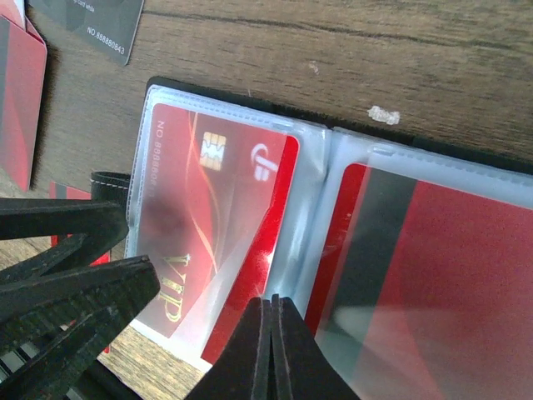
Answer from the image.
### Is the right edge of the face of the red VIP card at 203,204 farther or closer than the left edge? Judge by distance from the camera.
Closer.

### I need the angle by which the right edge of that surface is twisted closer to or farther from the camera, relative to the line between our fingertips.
26° closer.

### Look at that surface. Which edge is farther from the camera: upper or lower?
Lower.

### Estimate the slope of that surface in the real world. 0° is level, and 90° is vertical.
4°.

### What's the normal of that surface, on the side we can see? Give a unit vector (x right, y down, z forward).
[-0.44, 0.15, -0.88]

